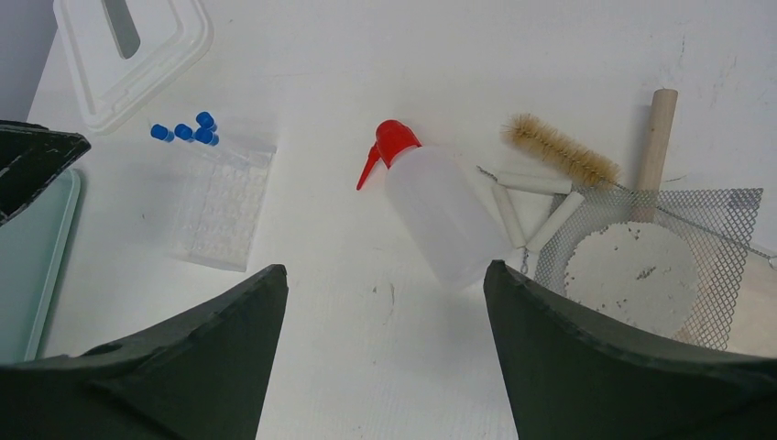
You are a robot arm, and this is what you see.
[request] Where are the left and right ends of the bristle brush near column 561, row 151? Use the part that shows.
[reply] column 511, row 121 and column 615, row 184
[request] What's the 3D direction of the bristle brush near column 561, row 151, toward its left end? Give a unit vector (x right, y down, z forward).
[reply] (-0.71, -0.59, 0.38)
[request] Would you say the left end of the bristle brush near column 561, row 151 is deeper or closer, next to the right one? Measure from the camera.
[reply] deeper
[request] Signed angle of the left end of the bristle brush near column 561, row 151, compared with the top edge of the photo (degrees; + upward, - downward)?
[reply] 31
